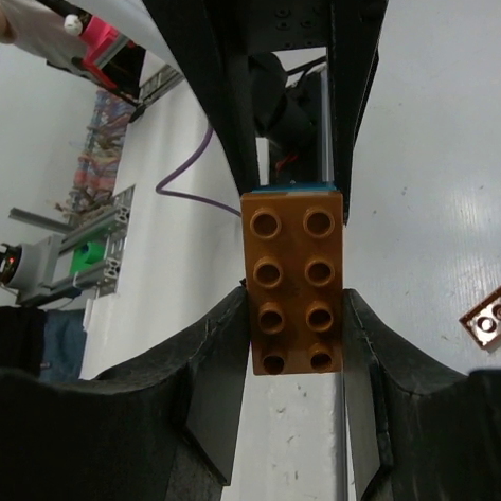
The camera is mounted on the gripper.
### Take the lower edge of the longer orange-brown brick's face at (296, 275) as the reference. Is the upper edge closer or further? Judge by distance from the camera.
Closer

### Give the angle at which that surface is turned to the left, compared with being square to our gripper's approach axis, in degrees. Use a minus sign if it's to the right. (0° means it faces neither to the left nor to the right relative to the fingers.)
-2

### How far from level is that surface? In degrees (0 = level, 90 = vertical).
53 degrees

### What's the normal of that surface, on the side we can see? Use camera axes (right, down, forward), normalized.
x=-0.12, y=0.28, z=-0.95

